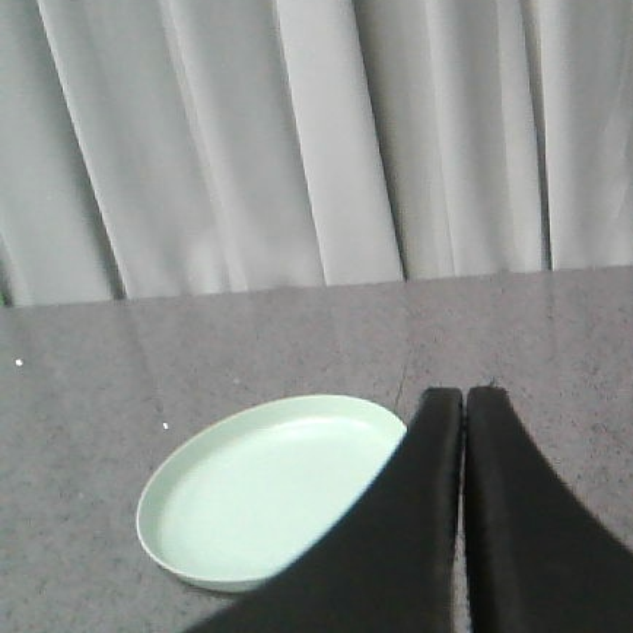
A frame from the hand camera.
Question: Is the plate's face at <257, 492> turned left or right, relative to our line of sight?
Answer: Left.

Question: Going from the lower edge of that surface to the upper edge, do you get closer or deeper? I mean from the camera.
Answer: Deeper.

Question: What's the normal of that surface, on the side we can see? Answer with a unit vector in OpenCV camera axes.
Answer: [-0.18, -0.89, -0.43]

